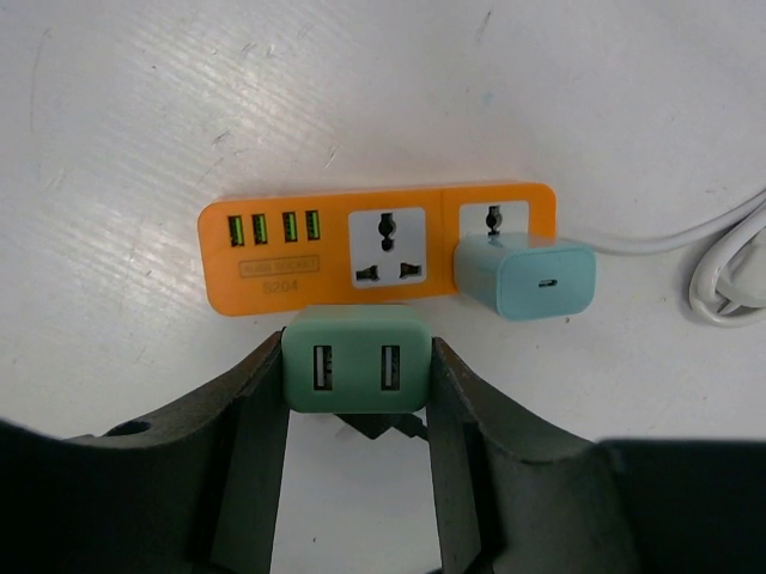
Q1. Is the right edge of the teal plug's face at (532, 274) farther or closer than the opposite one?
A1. farther

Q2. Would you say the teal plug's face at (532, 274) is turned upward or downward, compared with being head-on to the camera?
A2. downward

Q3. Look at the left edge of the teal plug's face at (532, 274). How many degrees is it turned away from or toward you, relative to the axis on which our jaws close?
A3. 13 deg toward me

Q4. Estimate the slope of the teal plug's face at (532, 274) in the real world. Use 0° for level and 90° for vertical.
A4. 2 deg

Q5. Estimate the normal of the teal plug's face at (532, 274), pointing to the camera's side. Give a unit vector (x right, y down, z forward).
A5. [0.22, 0.22, -0.95]

